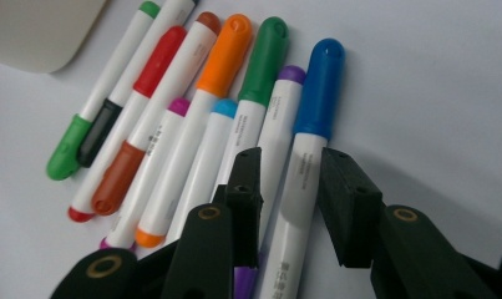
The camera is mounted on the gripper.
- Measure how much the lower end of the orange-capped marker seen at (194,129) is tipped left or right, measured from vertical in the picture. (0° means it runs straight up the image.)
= 24 deg left
